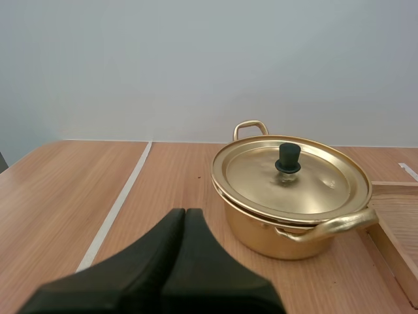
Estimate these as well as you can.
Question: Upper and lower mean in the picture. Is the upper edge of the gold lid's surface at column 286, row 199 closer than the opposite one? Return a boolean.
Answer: False

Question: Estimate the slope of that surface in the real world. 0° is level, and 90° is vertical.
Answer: 0°.

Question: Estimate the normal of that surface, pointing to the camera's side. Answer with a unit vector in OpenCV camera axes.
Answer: (-0.01, -0.86, -0.50)

